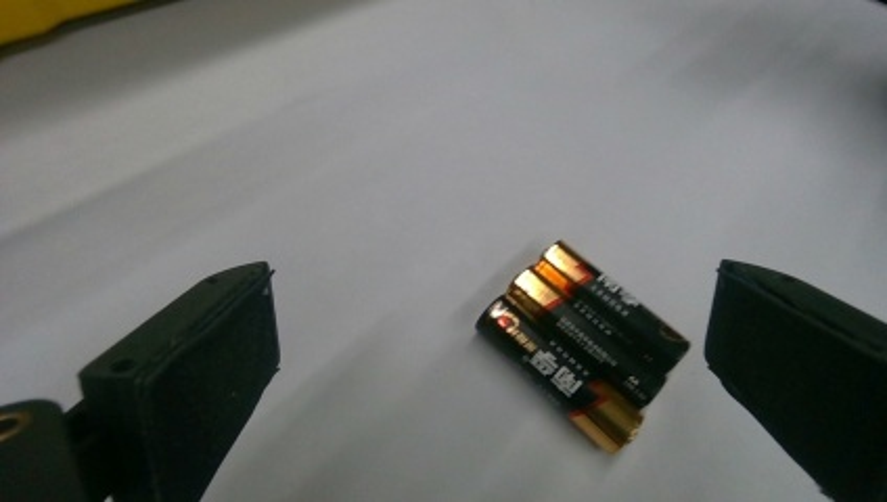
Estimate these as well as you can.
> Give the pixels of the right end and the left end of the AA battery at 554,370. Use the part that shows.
631,439 and 486,310
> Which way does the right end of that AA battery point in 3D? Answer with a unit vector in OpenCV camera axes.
x=0.71, y=0.62, z=-0.33
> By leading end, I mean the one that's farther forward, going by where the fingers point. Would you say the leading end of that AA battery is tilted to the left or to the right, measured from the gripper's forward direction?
To the left
